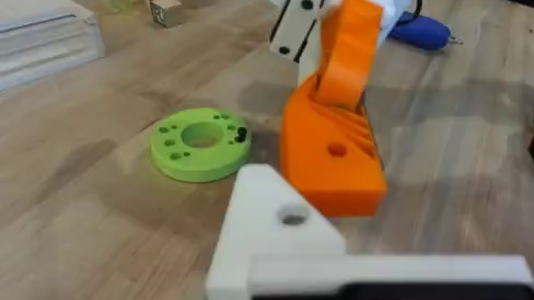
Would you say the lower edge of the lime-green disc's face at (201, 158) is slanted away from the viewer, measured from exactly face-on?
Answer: No
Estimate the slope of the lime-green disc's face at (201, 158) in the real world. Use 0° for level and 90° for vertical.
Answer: 2°
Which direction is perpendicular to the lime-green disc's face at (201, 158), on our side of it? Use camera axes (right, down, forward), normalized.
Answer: [0.03, -0.71, -0.71]
